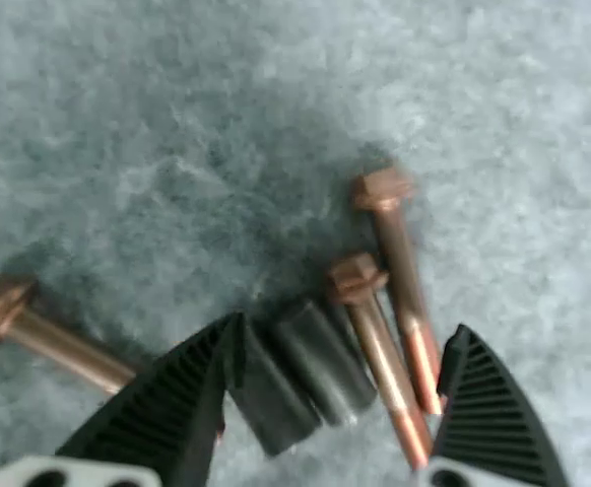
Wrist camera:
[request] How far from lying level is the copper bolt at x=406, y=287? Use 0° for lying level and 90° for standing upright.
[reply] 5°.
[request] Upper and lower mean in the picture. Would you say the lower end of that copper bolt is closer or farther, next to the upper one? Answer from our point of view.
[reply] Farther.
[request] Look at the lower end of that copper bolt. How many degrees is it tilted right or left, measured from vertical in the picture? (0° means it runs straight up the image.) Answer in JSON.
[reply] {"direction": "right", "degrees": 13}
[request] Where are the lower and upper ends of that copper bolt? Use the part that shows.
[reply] x=436, y=414 and x=379, y=170
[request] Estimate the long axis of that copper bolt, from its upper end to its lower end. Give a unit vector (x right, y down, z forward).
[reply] [0.24, 0.96, 0.11]
